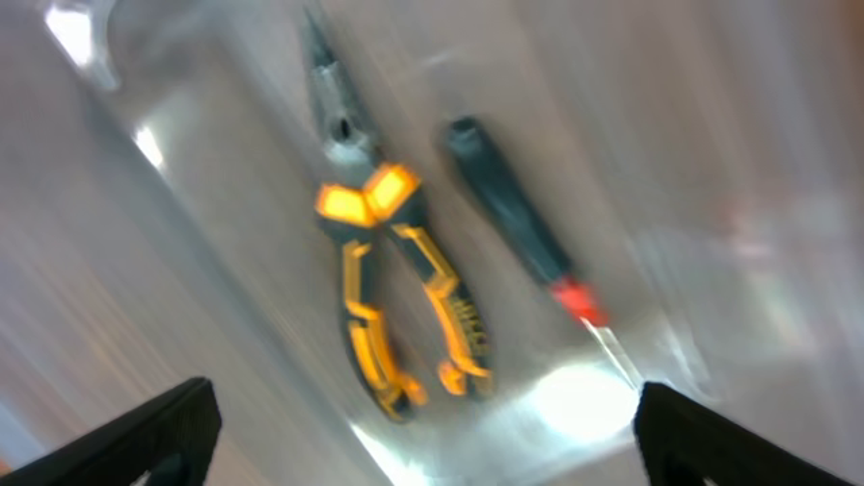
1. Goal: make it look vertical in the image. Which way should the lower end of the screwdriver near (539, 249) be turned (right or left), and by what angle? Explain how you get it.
Ends: lower (639, 387); upper (449, 125)
Result: Turn it 36° left
